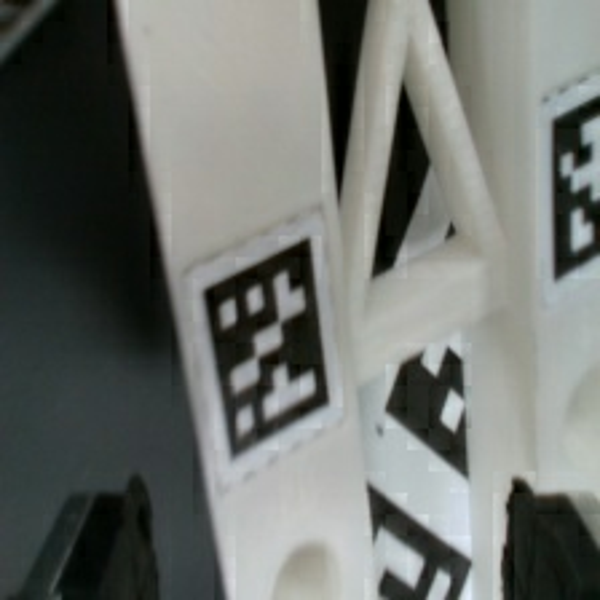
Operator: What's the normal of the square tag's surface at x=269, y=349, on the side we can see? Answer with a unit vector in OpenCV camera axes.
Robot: [0.23, 0.31, -0.92]
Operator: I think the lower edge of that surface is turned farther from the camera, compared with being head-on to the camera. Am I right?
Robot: Yes
